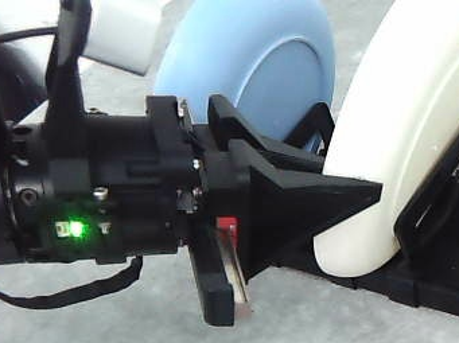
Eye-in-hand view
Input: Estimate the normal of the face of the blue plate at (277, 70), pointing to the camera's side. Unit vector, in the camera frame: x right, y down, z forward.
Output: [0.74, 0.34, -0.58]
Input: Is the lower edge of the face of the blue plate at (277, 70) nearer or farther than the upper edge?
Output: farther
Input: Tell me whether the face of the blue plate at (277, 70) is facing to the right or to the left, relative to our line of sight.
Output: right
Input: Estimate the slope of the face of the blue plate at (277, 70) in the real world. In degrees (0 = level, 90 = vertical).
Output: 73°
